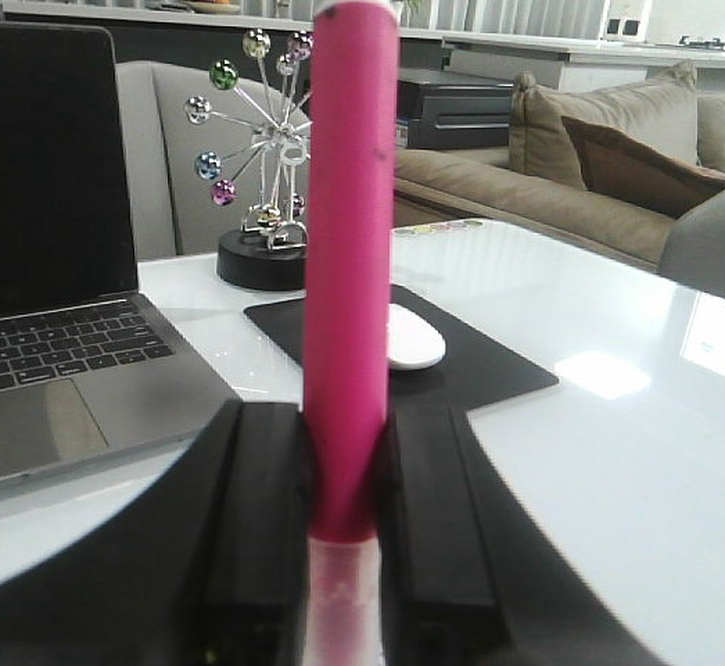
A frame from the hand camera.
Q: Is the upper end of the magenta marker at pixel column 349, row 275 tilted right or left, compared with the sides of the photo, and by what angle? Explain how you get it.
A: Ends: upper column 357, row 0; lower column 342, row 542
Result: right by 2°
